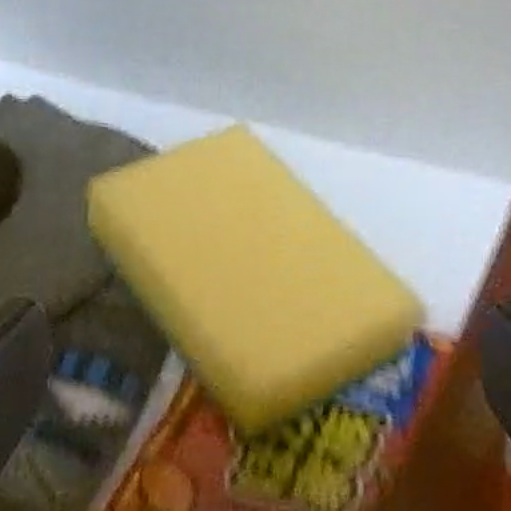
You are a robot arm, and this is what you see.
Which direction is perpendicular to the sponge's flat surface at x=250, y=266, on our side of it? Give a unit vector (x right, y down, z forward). x=-0.02, y=-0.60, z=-0.80
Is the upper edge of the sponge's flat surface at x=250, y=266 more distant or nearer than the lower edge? more distant
